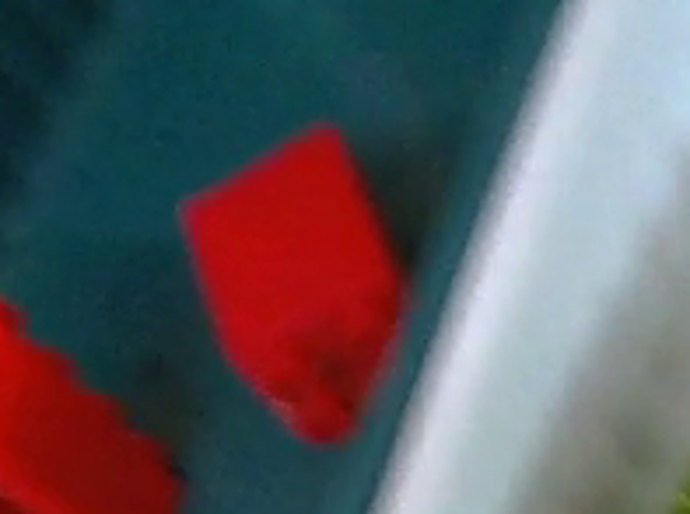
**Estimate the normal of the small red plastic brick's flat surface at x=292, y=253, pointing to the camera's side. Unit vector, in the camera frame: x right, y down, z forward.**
(-0.39, -0.56, -0.73)

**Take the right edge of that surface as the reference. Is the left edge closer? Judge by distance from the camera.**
no

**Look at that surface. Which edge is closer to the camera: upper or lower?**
lower

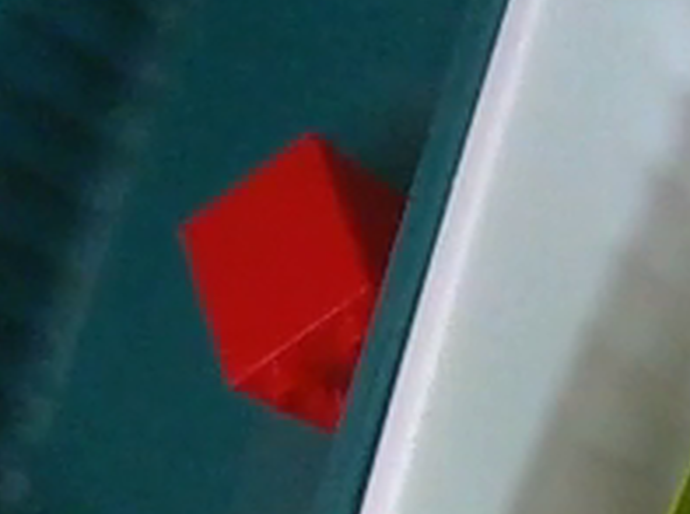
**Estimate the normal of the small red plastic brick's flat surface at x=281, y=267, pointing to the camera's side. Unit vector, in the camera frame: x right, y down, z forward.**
(-0.63, -0.40, -0.67)

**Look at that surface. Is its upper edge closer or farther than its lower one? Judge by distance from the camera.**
farther

